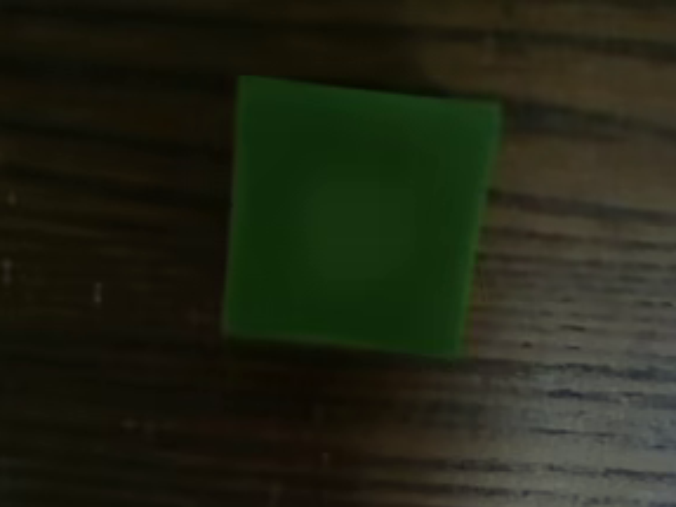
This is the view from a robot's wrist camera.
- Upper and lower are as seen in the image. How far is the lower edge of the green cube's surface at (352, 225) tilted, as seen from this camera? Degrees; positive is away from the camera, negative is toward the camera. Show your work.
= Normal (right, down, forward): (0.03, 0.14, -0.99)
Result: 6
